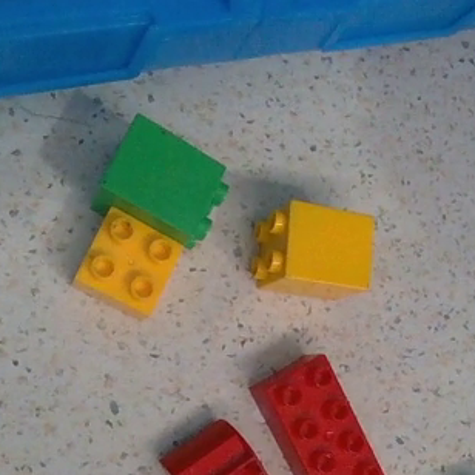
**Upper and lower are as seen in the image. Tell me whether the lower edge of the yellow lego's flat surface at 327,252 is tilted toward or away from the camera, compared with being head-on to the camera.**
Toward.

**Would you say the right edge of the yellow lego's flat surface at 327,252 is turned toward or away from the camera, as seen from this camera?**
Away.

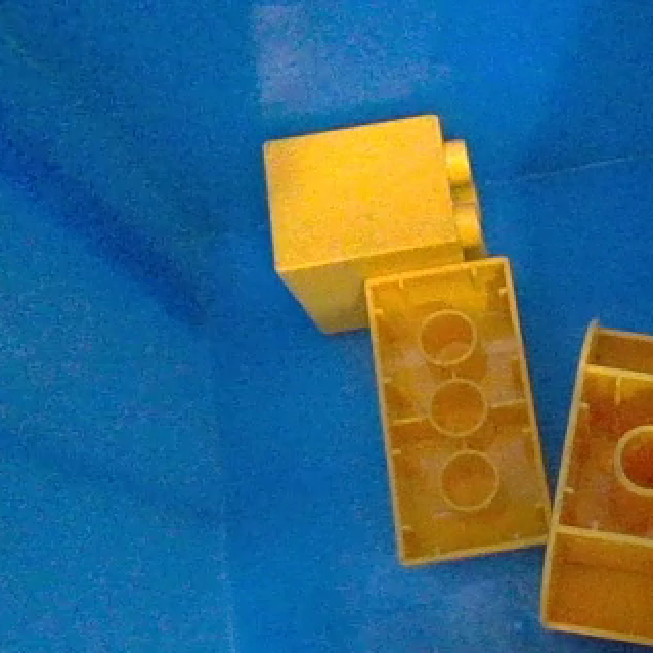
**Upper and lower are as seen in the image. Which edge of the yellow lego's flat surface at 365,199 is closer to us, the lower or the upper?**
Lower.

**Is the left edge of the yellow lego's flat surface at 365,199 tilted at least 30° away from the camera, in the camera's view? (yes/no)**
No.

